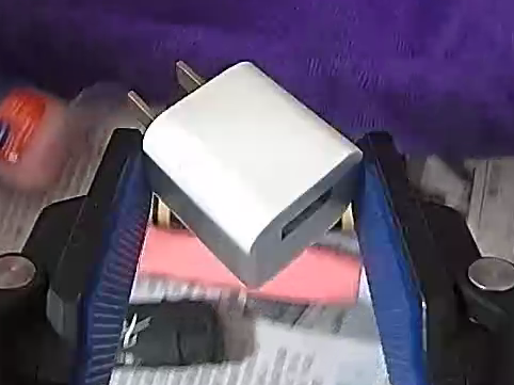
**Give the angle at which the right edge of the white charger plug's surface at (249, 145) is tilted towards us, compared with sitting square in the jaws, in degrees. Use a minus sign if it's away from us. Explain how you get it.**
Normal (right, down, forward): [-0.11, -0.54, -0.84]
Line between the fingertips: [1.00, 0.00, 0.01]
Result: 7

